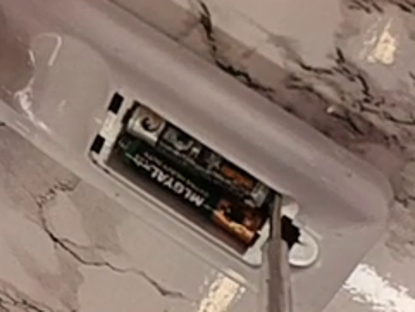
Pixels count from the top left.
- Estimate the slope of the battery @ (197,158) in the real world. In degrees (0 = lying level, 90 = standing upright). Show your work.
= Ends: left (128,115); right (267,200)
Axis, right to left (right, down, forward): (-0.85, -0.52, 0.11)
Up: (-0.34, 0.31, -0.89)
Result: 2°.
